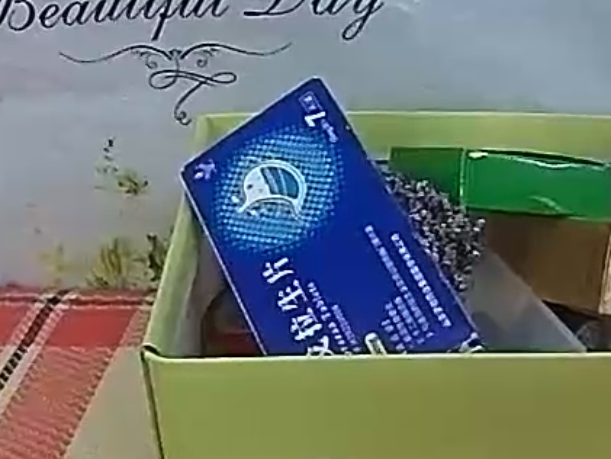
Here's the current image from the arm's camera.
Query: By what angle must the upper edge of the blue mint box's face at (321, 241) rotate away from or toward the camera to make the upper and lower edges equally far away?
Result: Turn it toward the camera by 26°
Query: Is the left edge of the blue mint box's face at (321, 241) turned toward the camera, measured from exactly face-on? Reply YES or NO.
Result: NO
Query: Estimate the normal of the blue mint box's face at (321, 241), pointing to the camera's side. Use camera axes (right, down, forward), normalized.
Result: x=-0.39, y=-0.41, z=-0.82
